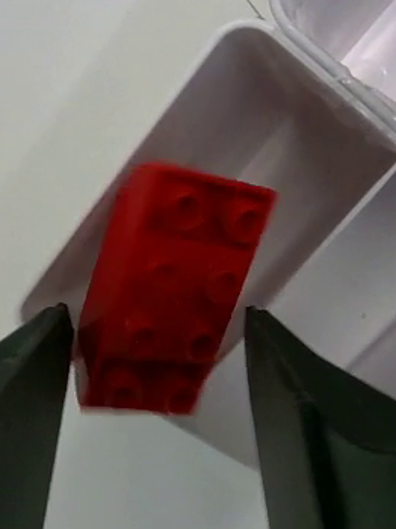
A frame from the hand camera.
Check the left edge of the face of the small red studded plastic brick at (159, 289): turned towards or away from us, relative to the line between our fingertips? towards
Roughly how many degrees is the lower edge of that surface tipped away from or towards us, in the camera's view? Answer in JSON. {"direction": "away", "degrees": 20}
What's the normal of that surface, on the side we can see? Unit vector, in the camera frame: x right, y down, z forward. x=0.18, y=0.30, z=-0.94
